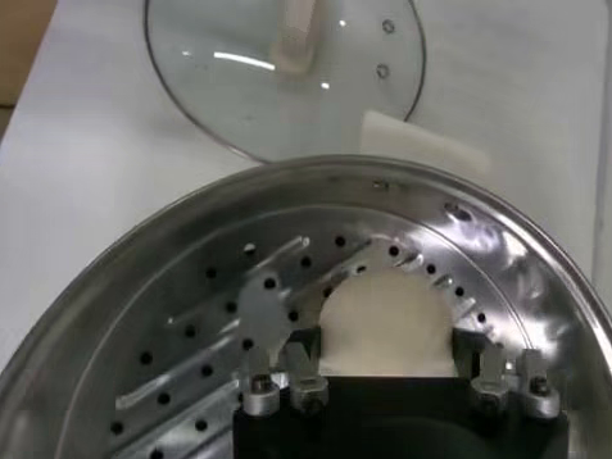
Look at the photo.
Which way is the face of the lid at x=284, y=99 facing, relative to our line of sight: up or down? Up
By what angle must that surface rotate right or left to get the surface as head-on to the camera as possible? Turn it 2 deg left
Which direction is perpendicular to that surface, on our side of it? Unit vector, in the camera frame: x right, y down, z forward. x=0.07, y=-0.17, z=-0.98
